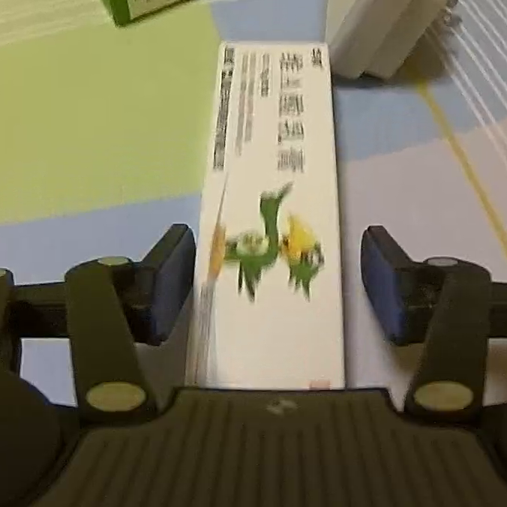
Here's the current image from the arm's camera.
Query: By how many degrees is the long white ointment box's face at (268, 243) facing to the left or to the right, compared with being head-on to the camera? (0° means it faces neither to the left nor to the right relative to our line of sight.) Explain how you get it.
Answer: Normal (right, down, forward): [-0.03, -0.39, -0.92]
Result: 0 degrees
